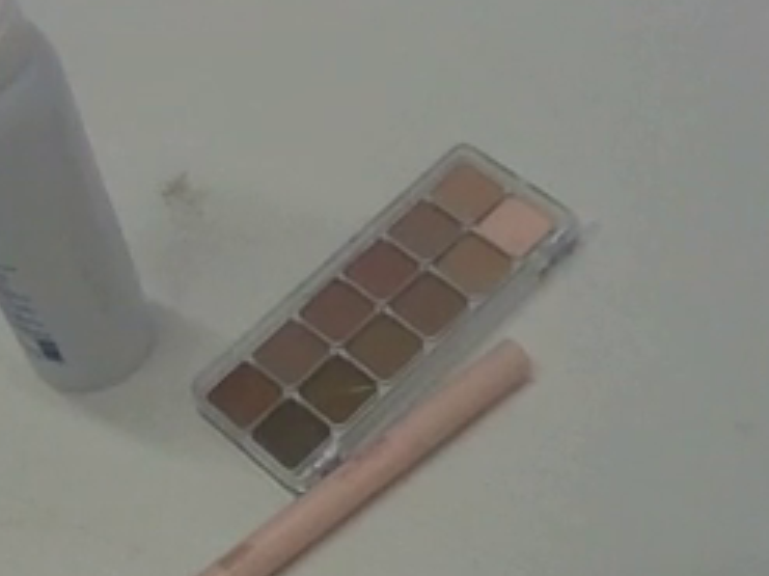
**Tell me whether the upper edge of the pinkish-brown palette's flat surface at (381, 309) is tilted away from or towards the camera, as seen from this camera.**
away

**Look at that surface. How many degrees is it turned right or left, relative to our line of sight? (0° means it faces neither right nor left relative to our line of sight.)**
2 deg left

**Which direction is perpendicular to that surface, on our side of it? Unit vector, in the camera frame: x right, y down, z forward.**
x=-0.03, y=-0.57, z=-0.82

